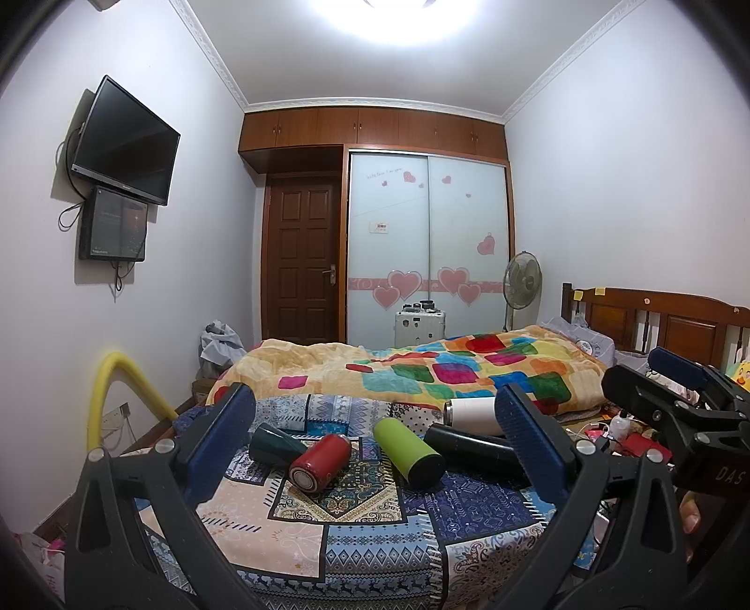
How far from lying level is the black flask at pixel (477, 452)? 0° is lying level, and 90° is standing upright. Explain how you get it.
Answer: Ends: left (425, 433); right (529, 468)
Axis, right to left (right, down, forward): [-0.74, -0.11, 0.66]
Up: [-0.01, -1.00, -0.05]
Result: 5 degrees.
